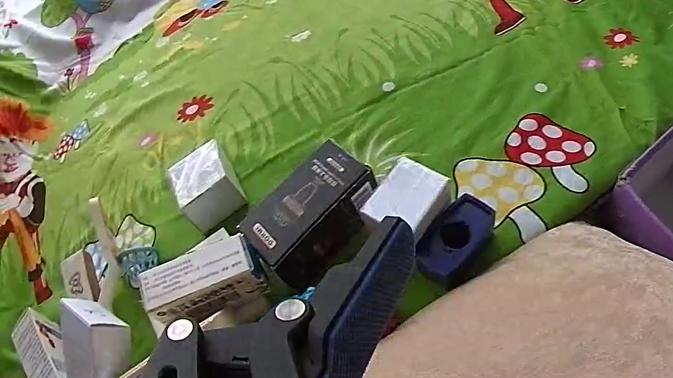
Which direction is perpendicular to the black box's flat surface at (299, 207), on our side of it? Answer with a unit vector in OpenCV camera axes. (-0.28, -0.53, -0.80)
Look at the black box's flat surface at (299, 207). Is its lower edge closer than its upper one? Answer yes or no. yes
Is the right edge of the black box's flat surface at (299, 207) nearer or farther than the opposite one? nearer
